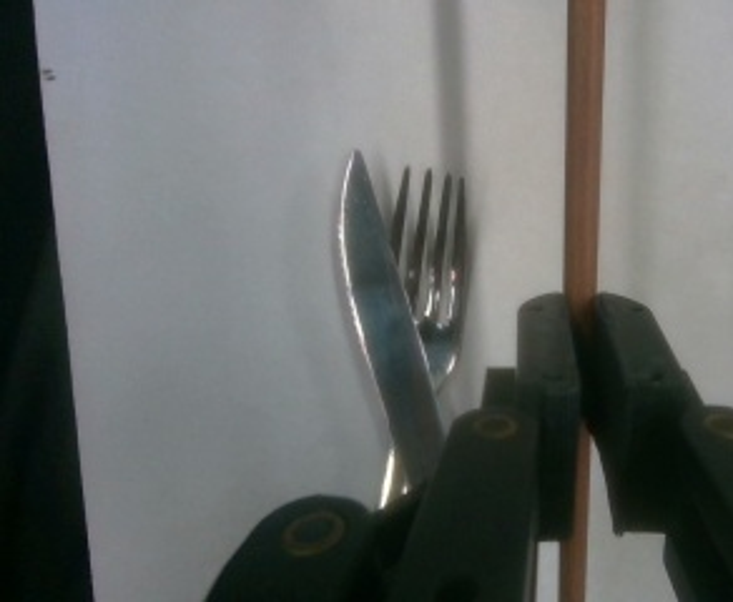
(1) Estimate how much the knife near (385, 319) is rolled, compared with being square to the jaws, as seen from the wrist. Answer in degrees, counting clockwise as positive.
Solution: -15
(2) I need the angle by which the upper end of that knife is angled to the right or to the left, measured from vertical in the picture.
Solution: 16° left
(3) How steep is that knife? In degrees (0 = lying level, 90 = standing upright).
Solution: 0°
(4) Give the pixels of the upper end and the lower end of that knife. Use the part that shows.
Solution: (340, 154) and (430, 480)
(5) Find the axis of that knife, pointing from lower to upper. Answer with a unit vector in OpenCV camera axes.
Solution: [-0.26, -0.97, 0.01]
